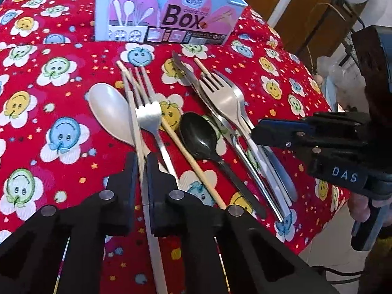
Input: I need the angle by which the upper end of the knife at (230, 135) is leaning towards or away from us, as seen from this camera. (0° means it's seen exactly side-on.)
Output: Away by 4°
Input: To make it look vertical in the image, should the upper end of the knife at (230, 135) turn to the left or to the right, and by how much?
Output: Turn it right by 33°
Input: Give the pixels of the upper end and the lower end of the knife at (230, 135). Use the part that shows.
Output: (170, 53) and (280, 223)
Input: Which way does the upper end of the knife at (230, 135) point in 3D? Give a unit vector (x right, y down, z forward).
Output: [-0.53, -0.84, 0.11]
